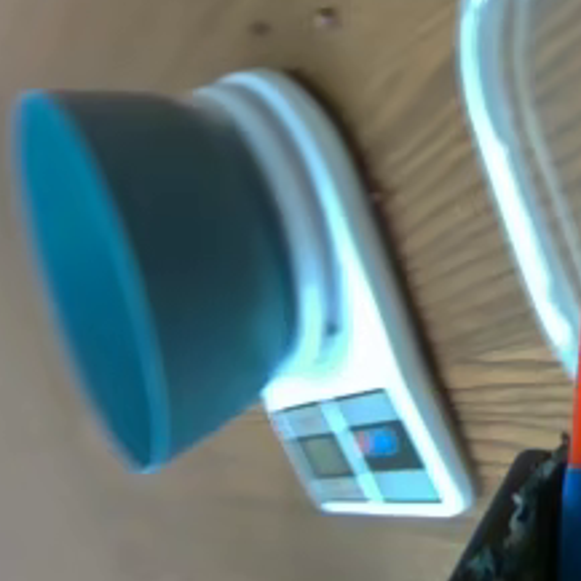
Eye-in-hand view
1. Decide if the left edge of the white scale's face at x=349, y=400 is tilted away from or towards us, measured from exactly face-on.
away
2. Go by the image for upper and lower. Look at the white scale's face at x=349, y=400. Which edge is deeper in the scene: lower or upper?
lower
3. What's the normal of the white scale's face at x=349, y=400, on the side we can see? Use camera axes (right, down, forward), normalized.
(-0.84, 0.37, -0.39)
